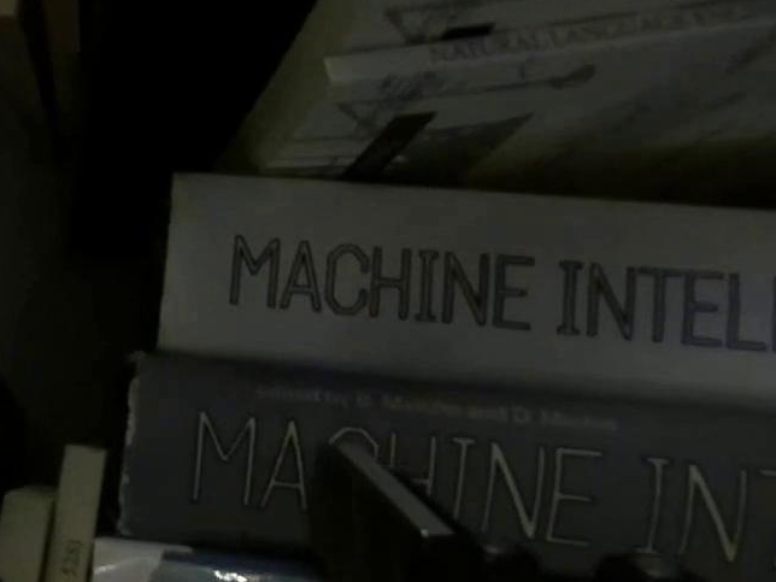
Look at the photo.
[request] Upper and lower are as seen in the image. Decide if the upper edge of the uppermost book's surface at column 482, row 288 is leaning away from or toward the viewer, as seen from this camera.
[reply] away
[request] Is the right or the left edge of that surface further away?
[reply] right
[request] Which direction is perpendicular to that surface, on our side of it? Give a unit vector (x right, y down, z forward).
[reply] [0.33, -0.26, -0.91]
